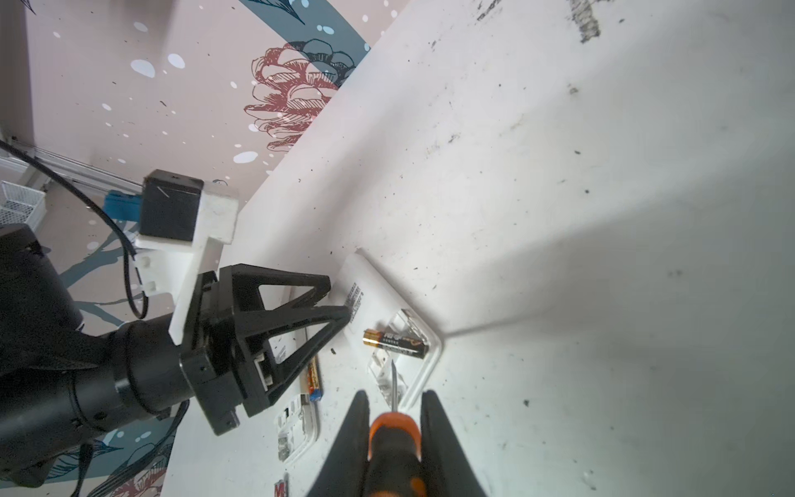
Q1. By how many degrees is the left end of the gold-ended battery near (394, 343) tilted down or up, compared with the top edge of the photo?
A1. 13 deg up

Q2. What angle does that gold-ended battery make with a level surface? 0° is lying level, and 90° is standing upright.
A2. 16 deg

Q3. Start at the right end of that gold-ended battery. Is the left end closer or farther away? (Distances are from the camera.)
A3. farther away

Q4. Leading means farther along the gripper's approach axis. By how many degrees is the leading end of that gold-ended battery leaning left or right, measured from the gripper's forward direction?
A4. 61 deg left

